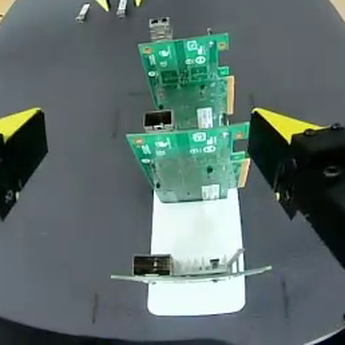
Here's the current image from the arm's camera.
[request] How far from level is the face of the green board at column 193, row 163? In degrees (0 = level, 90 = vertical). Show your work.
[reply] Normal (right, down, forward): x=0.01, y=0.91, z=-0.41
Up: x=-0.15, y=-0.40, z=-0.90
Result: 89°
